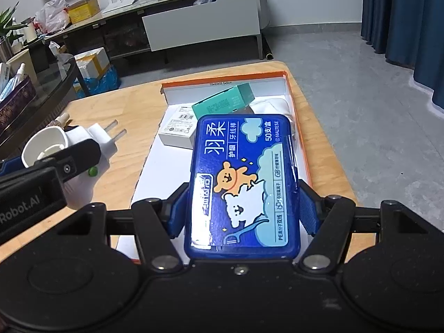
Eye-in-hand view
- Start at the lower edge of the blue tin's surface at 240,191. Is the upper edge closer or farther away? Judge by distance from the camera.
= farther away
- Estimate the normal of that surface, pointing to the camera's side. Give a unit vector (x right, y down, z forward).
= (-0.09, -0.46, -0.88)
